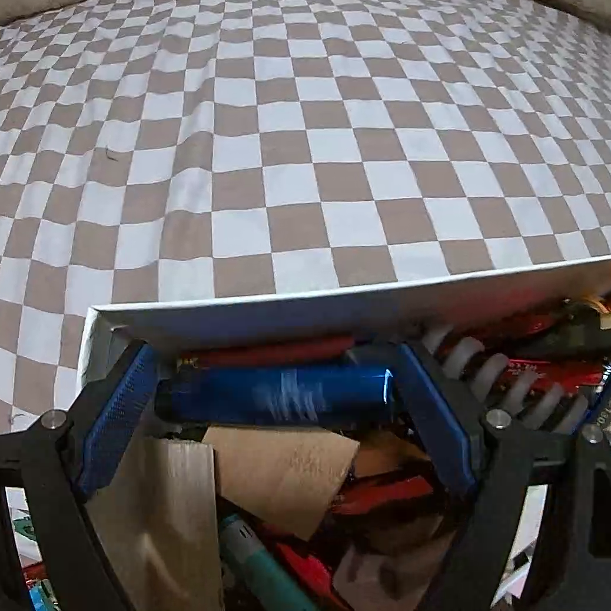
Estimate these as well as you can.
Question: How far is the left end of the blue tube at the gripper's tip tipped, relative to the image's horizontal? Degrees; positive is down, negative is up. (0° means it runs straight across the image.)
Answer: 0

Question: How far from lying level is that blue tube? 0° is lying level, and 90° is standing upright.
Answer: 13 degrees

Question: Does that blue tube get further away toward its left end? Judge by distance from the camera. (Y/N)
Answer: Y

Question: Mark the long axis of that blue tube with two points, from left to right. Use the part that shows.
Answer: (155,391) and (393,393)

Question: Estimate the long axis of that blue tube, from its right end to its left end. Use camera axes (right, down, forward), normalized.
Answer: [-0.98, 0.07, 0.16]

